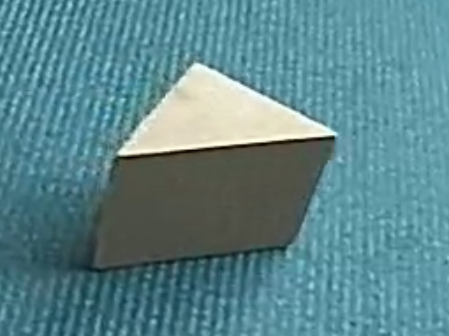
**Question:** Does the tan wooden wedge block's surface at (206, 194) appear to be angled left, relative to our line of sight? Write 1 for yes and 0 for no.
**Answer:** 0

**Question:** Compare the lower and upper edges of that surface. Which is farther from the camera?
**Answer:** The lower edge

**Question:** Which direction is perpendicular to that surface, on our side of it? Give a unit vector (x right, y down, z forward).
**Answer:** x=0.30, y=0.73, z=-0.61

